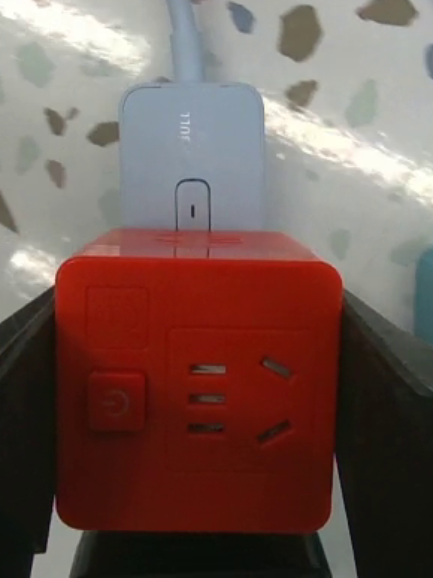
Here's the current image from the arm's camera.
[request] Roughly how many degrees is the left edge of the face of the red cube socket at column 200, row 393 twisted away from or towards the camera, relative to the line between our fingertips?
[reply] 0°.
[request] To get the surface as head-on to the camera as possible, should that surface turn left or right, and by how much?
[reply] 0°.
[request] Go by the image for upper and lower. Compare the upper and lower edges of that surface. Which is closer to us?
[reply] Upper.
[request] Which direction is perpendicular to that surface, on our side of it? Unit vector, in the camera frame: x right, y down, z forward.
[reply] [0.03, 0.14, -0.99]
